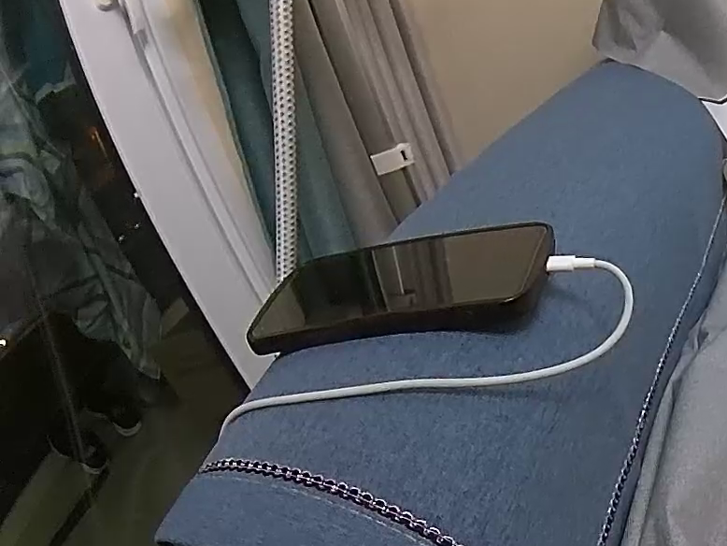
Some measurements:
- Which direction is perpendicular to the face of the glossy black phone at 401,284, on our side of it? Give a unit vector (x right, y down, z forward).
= x=-0.36, y=-0.82, z=-0.45
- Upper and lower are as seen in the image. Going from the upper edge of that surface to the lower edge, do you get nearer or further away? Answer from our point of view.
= nearer
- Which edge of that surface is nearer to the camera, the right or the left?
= right
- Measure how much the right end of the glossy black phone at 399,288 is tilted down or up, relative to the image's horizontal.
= 10° up
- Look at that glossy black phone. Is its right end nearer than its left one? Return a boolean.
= true
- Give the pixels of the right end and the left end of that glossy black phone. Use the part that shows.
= 556,267 and 244,321
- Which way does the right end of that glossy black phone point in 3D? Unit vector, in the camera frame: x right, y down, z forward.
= x=0.88, y=-0.13, z=-0.45
